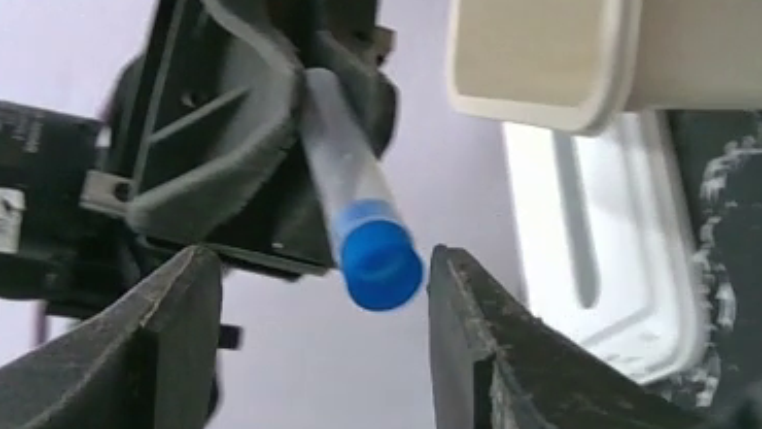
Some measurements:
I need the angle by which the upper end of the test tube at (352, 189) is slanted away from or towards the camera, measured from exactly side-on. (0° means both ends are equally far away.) 60 degrees away
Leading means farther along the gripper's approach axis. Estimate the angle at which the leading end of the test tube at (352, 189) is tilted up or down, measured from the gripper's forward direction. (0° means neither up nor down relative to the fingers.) 21 degrees down
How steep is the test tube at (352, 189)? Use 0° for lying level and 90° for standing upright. 0 degrees
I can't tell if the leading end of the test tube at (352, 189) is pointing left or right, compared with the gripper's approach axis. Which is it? left
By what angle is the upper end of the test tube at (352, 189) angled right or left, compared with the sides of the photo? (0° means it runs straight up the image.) 18 degrees left
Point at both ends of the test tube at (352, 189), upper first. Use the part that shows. (312, 68) and (392, 309)
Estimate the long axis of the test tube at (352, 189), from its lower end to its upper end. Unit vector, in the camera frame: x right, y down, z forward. x=-0.19, y=-0.52, z=0.83
